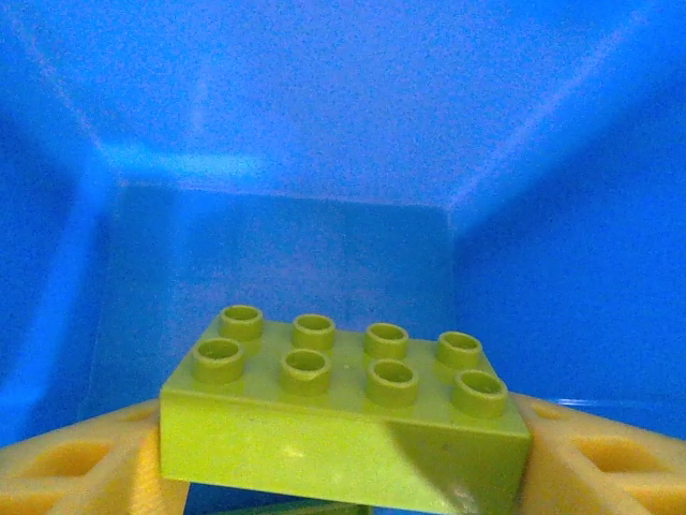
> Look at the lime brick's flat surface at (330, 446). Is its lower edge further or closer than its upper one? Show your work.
Normal (right, down, forward): [-0.03, 0.23, -0.97]
Result: Further.
